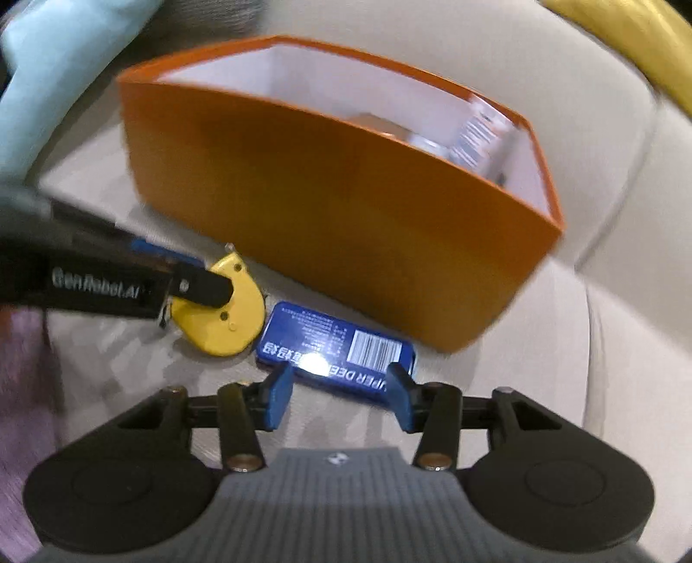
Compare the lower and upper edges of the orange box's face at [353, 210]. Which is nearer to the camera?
Upper
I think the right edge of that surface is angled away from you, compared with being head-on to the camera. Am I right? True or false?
False
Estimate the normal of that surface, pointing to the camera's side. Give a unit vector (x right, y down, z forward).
[-0.39, 0.68, -0.63]
